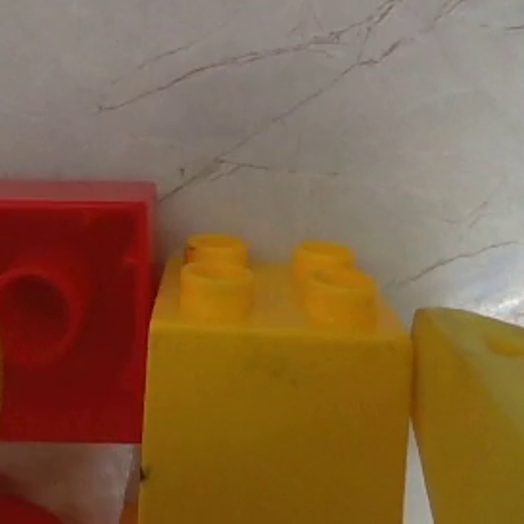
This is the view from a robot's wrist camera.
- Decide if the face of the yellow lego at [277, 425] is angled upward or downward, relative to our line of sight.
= downward
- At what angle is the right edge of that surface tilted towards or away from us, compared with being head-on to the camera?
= away from us by 5 degrees
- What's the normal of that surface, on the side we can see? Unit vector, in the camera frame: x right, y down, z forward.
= [0.06, 0.24, -0.97]
